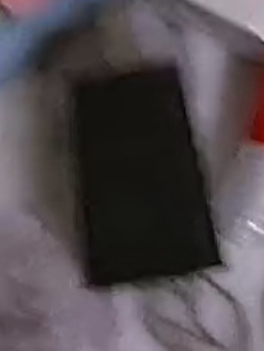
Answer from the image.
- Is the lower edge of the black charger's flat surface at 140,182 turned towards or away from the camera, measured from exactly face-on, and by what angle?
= towards by 7 deg
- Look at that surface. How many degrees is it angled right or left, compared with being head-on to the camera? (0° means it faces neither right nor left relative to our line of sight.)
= left by 1 deg
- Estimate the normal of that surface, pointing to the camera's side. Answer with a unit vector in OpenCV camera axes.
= (-0.03, -0.14, -0.99)
